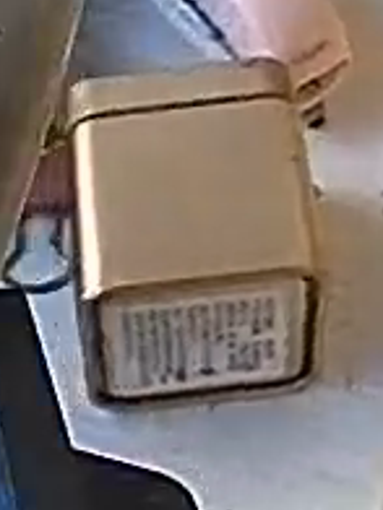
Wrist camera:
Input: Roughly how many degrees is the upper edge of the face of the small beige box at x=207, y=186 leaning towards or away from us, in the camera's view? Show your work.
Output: Normal (right, down, forward): x=-0.02, y=-0.50, z=-0.87
Result: 32 degrees away from us
